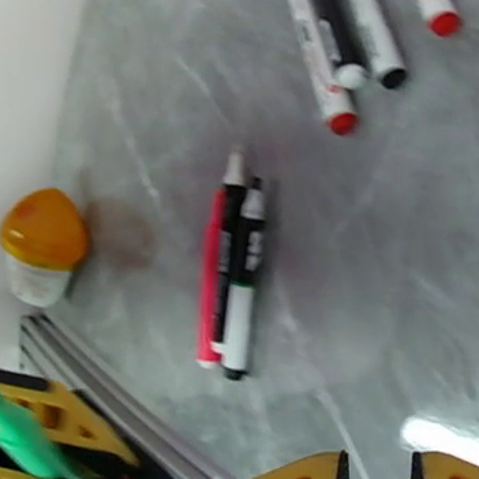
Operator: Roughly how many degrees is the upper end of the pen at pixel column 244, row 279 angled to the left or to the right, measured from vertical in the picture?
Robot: 7° right
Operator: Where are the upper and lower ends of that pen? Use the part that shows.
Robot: column 259, row 178 and column 233, row 379
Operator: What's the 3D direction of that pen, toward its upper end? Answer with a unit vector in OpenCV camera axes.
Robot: x=0.15, y=-0.99, z=-0.06
